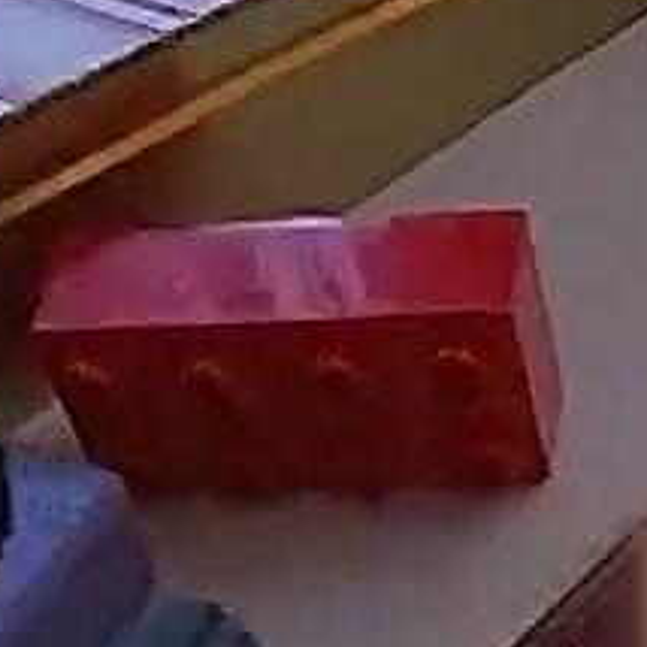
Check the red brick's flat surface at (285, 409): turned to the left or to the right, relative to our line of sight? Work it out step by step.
Normal (right, down, forward): [-0.17, 0.63, -0.76]
Result: To the left.
